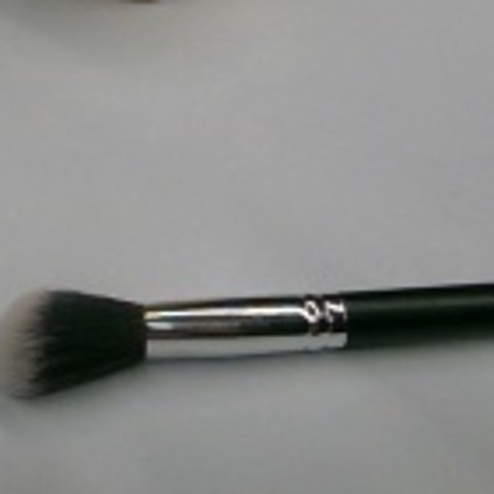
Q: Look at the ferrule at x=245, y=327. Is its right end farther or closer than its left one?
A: Farther.
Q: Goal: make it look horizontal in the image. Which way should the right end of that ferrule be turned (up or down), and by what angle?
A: Turn it down by 4 degrees.
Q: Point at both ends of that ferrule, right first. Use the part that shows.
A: x=347, y=321 and x=146, y=333
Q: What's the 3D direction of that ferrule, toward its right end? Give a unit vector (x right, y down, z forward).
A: x=0.98, y=-0.07, z=0.20
